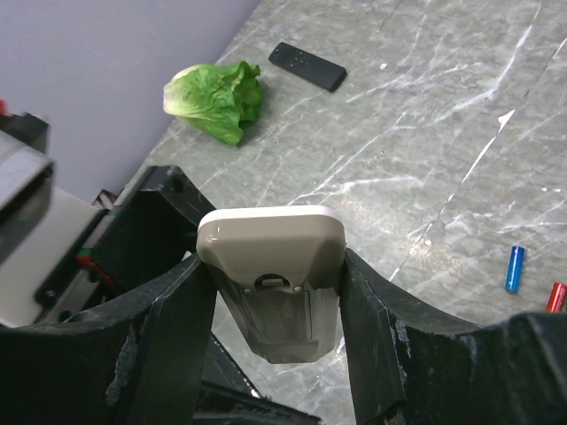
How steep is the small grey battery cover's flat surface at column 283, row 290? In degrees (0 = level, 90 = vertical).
70 degrees
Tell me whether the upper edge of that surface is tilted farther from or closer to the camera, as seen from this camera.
closer
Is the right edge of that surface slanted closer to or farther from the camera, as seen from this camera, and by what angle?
0 degrees
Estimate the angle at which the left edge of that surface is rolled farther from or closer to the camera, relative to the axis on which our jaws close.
1 degree closer
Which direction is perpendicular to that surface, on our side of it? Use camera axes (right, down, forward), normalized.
(-0.01, 0.71, -0.70)
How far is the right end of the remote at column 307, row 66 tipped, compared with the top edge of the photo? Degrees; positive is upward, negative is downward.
-25
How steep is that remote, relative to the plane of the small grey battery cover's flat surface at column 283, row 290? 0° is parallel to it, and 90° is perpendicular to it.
51 degrees
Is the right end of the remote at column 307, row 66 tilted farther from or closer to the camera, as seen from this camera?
closer
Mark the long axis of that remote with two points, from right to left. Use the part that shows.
column 342, row 83 and column 272, row 49
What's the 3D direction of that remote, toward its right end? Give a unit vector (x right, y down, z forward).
(0.62, 0.55, -0.56)
